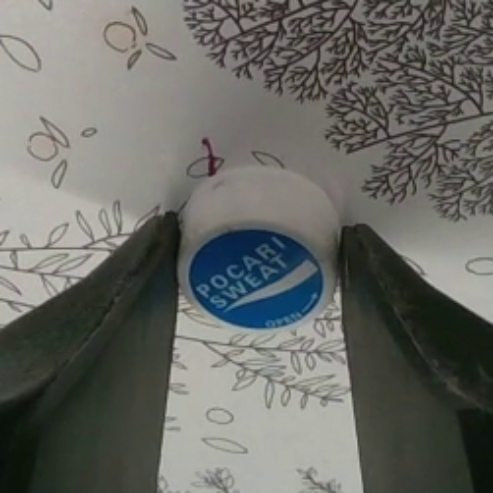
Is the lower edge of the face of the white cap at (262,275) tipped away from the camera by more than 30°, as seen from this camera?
Yes.
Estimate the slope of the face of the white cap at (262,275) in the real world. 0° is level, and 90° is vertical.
1°.
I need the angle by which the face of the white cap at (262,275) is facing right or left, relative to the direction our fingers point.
Left by 3°.
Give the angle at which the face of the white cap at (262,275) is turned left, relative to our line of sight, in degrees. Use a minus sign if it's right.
4
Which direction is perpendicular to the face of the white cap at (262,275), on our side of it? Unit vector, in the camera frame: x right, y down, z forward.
[-0.07, 0.64, -0.76]
